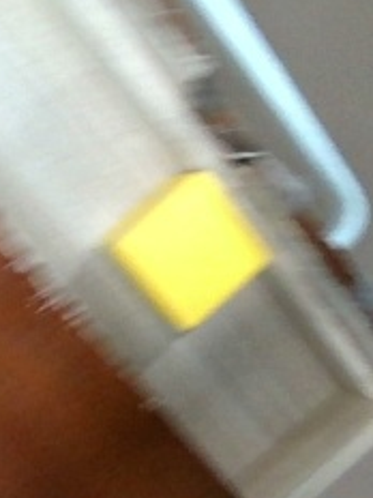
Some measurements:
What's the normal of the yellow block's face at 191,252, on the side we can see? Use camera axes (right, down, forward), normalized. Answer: (0.20, 0.08, -0.98)
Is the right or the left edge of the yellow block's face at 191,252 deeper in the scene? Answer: The right edge
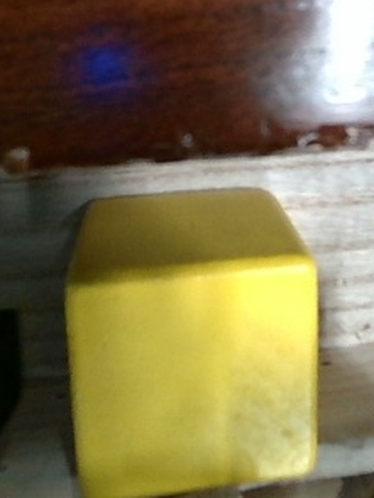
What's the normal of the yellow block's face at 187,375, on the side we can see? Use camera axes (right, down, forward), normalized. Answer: (0.11, 0.33, -0.94)
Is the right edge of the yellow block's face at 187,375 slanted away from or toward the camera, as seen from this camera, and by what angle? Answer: 8 deg away from the camera
